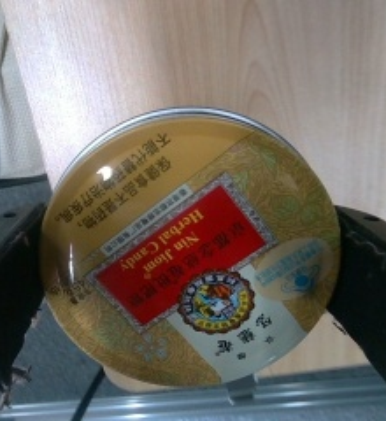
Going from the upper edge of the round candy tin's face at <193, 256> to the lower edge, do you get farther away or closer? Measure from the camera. Farther away
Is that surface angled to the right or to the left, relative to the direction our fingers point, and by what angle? To the left by 2°
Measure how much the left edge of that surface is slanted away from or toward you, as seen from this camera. Toward me by 5°
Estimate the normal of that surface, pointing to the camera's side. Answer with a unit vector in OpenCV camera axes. [0.09, 0.29, -0.95]
